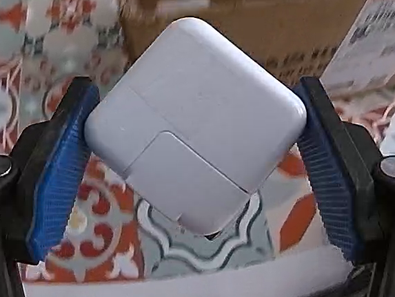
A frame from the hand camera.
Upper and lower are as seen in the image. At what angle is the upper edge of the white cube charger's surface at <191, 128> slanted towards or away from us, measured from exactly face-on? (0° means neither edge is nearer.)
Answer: towards by 1°
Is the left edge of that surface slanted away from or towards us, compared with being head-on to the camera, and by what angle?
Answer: 0°
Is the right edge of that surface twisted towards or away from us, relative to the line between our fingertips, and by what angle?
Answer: towards by 1°
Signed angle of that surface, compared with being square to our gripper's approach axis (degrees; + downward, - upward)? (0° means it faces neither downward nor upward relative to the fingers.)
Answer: -34
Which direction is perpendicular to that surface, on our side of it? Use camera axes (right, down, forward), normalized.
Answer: (0.01, 0.07, -1.00)
